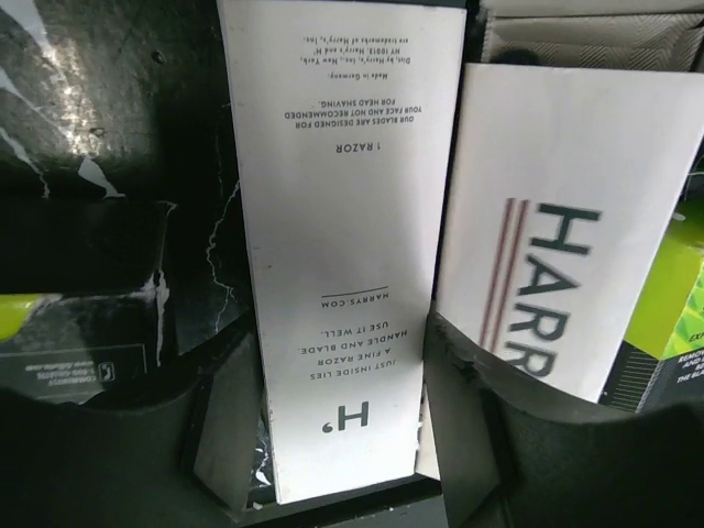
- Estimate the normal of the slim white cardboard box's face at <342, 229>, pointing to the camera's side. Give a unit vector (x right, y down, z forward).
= x=0.28, y=0.44, z=-0.86
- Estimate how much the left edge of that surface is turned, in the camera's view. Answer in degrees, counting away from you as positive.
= -16
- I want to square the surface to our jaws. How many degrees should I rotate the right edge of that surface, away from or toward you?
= turn it toward me by 17 degrees
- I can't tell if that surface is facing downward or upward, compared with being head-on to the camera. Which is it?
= downward
